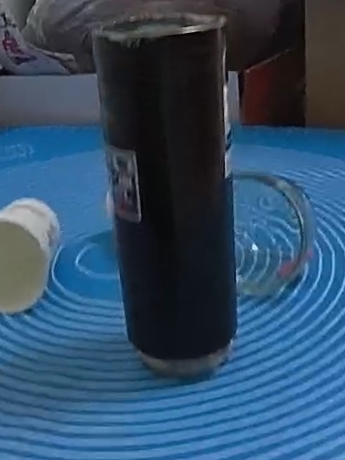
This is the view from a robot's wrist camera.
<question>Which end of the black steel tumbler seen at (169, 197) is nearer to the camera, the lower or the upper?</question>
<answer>Upper</answer>
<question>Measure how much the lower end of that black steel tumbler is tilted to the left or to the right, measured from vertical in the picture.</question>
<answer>Right by 5 degrees</answer>
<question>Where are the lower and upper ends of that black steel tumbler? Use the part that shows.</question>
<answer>(185, 377) and (154, 18)</answer>
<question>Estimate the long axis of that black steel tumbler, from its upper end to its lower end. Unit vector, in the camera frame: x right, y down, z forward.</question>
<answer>[0.08, 0.90, 0.43]</answer>
